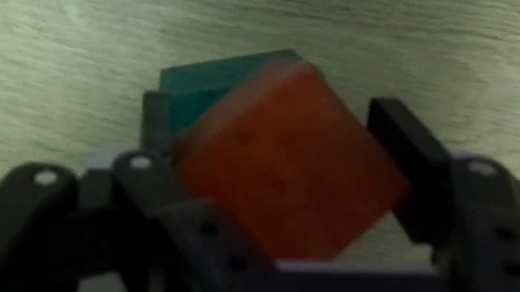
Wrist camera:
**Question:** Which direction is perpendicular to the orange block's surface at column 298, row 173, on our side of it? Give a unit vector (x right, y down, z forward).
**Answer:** (0.21, -0.12, -0.97)

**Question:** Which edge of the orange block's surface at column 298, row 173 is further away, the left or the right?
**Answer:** Right

